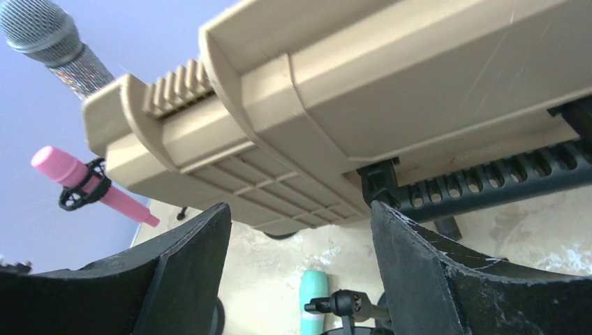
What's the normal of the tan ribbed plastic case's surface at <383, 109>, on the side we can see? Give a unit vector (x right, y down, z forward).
(0.11, 0.88, -0.46)

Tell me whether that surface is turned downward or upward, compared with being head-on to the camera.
Down

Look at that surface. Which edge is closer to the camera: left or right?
Left

